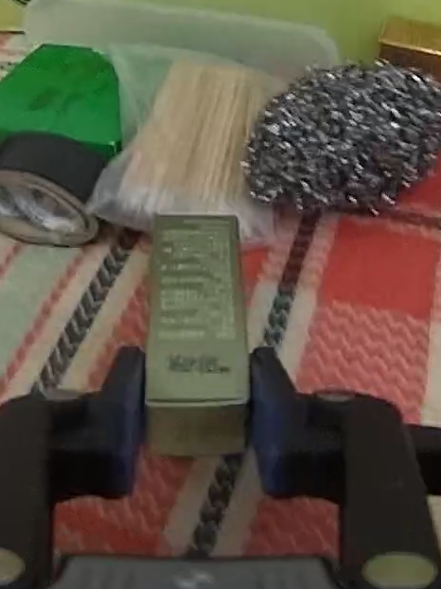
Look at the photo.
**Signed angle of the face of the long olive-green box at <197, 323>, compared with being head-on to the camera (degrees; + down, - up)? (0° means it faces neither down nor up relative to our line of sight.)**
-41

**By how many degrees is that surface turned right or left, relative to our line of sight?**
4 degrees left

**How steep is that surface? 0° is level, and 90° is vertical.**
2 degrees

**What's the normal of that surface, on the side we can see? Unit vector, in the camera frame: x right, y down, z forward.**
(-0.03, -0.69, -0.72)

